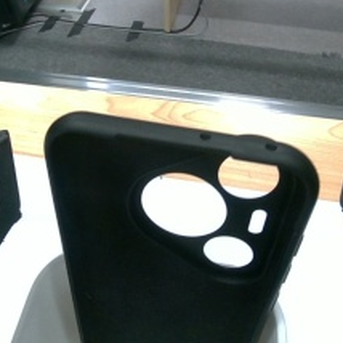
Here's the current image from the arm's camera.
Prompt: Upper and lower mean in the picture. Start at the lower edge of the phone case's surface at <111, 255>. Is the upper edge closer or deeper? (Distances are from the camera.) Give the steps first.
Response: Normal (right, down, forward): [-0.11, 0.61, -0.79]
Result: Closer.

